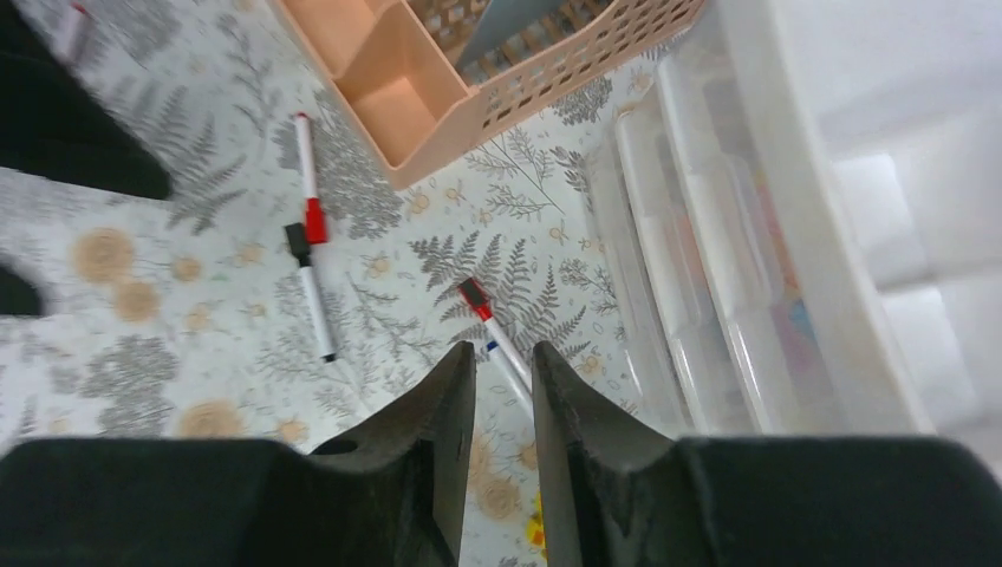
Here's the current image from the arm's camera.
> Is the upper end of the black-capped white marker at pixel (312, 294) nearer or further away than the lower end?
Further away.
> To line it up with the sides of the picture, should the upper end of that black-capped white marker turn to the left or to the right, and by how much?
Turn it right by 15 degrees.
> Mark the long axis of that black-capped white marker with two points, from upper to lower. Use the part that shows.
(294, 224) and (330, 362)
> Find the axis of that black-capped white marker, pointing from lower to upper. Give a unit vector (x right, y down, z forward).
[-0.29, -0.95, 0.13]
